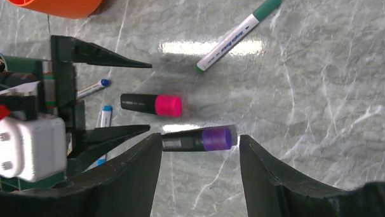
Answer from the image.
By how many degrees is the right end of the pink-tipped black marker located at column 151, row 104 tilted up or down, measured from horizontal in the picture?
7° down
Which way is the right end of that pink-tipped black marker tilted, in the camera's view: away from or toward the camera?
toward the camera
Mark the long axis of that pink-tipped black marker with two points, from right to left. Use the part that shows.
column 182, row 108 and column 120, row 100
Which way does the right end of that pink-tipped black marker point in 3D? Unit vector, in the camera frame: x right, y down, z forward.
[0.83, 0.11, -0.55]
